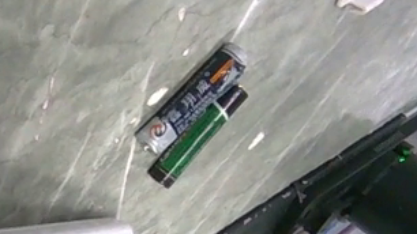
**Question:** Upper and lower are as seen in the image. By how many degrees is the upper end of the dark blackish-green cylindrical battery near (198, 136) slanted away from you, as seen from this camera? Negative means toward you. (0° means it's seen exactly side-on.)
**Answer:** -1

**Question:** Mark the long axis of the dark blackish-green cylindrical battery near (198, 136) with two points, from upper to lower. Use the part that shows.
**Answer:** (242, 88) and (156, 180)

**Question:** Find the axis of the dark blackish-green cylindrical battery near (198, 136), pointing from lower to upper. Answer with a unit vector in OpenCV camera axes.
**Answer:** x=0.66, y=-0.75, z=0.01

